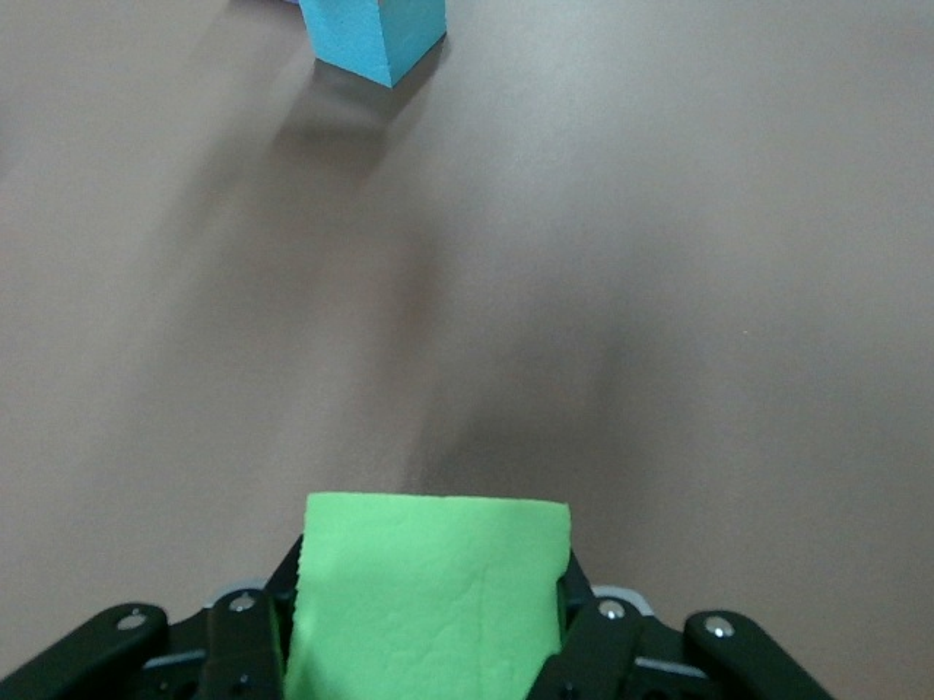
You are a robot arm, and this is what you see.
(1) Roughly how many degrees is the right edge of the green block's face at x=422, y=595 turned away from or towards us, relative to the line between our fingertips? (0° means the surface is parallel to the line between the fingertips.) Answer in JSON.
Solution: {"direction": "away", "degrees": 4}
